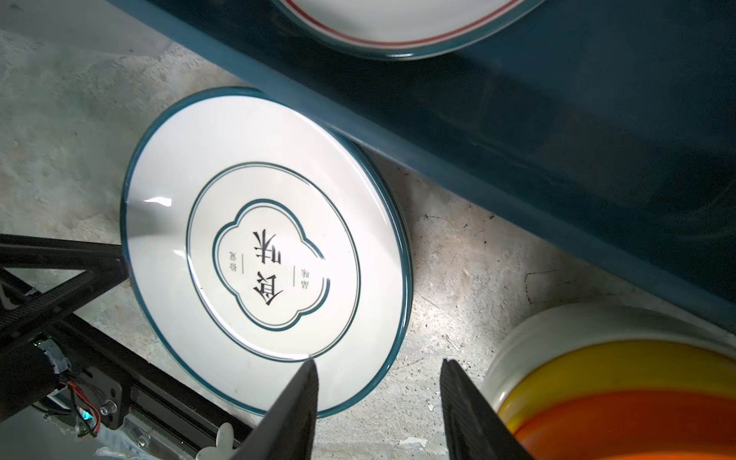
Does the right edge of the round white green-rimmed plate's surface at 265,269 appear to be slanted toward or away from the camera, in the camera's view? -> toward the camera
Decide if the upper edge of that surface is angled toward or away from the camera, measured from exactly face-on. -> toward the camera
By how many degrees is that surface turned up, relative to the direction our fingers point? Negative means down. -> 13
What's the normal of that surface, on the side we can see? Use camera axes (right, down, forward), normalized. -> x=-0.25, y=0.24, z=-0.94
